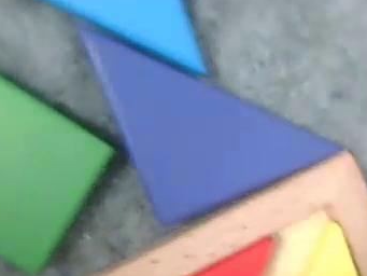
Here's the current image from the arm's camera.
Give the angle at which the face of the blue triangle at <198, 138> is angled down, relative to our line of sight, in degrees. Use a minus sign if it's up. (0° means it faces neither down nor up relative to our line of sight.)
-1
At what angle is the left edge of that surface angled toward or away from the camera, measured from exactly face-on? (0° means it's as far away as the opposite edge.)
5 degrees toward the camera.
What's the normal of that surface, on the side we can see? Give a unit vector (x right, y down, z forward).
(0.06, -0.03, -1.00)
